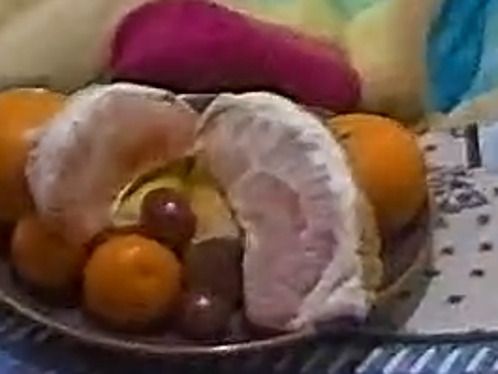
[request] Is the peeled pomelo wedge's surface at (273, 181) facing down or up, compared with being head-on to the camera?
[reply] up
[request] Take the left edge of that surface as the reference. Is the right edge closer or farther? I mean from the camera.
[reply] closer
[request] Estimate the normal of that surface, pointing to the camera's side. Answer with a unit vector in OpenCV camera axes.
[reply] x=-0.42, y=-0.40, z=-0.82
